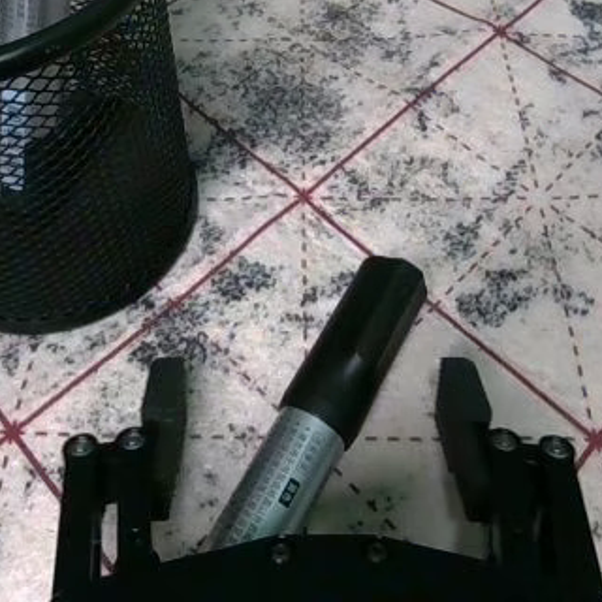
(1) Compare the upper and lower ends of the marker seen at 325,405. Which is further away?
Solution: Upper
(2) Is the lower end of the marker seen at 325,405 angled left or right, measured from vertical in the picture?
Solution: Left
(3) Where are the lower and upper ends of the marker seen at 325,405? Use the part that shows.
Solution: 235,565 and 405,261
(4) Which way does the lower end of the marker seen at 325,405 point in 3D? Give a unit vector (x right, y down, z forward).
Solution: [-0.50, 0.78, -0.36]
